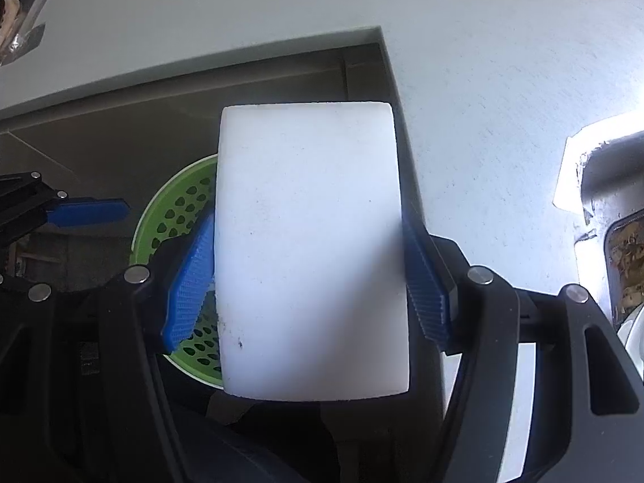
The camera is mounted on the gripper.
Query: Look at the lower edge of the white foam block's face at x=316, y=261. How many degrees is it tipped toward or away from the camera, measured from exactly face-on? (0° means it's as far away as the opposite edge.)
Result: 1 degree toward
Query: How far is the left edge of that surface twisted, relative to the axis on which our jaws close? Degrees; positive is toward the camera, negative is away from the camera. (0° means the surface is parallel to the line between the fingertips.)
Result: -1
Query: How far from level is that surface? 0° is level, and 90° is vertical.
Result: 9 degrees
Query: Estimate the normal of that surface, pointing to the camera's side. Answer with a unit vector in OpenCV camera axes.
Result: [0.02, -0.07, -1.00]
